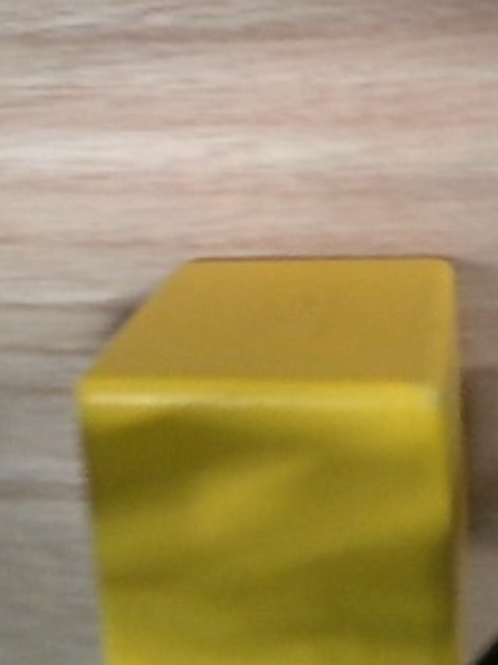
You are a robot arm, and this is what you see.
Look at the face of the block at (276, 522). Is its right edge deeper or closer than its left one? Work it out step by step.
Normal (right, down, forward): (-0.21, 0.41, -0.89)
Result: Closer
